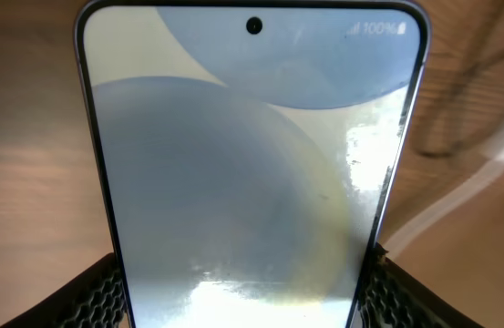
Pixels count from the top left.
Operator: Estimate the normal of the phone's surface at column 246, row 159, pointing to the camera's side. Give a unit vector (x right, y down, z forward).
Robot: (0.07, 0.40, -0.92)
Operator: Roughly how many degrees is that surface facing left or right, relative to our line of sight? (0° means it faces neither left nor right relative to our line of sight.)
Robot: 3 degrees right
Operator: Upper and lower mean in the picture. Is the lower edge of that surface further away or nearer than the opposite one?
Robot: Further away
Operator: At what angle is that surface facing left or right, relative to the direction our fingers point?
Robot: 0 degrees
